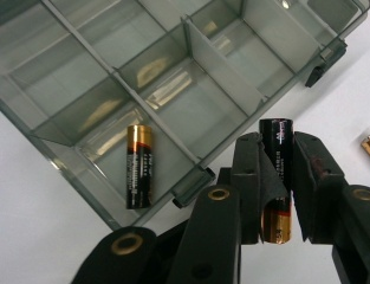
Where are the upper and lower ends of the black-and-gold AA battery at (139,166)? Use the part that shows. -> (140,125) and (137,208)
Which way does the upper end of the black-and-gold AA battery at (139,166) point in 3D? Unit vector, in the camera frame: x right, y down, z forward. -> [0.01, -0.99, 0.14]
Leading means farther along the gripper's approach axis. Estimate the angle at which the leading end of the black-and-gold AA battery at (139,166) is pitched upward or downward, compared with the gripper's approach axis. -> 64 deg upward
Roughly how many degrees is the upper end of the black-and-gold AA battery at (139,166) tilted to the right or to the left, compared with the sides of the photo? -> 2 deg to the right
